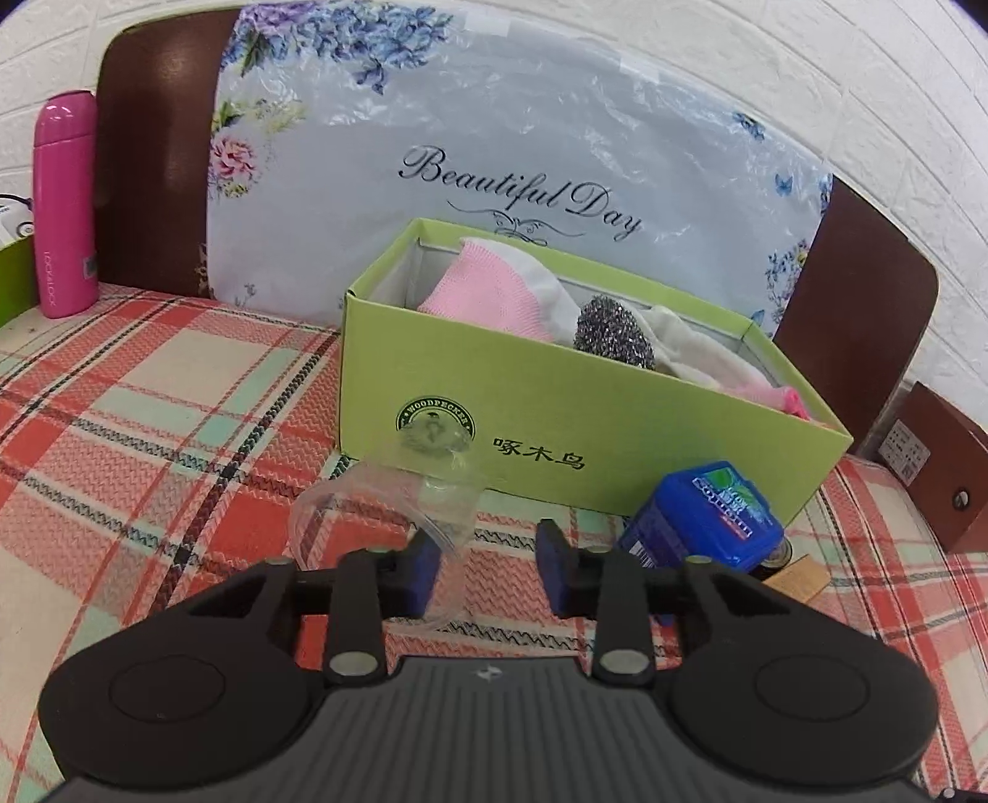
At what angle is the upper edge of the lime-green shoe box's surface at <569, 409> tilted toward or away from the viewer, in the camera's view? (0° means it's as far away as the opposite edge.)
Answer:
36° toward
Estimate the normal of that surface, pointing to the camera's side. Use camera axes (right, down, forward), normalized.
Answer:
x=-0.05, y=0.57, z=-0.82
